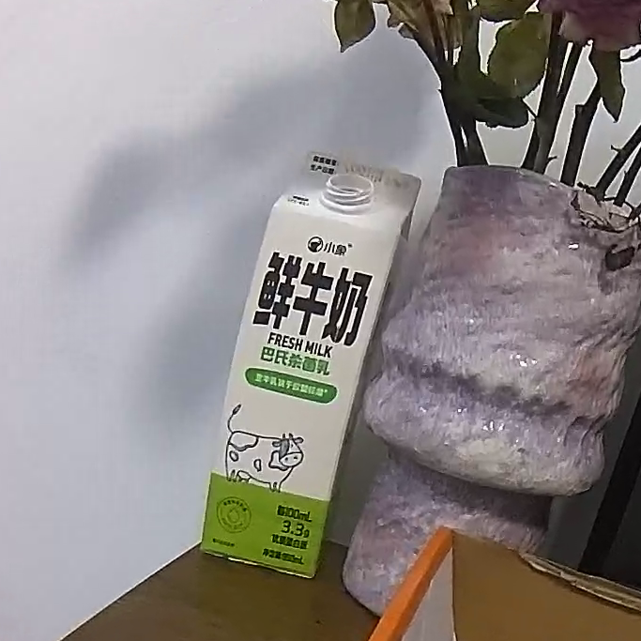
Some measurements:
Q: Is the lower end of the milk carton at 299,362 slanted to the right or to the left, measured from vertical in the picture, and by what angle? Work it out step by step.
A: Ends: lower 257,567; upper 360,162
Result: left by 14 degrees
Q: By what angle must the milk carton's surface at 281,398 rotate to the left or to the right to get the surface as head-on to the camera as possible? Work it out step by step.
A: Normal (right, down, forward): (-0.17, 0.04, -0.98)
Result: turn it right by 13 degrees
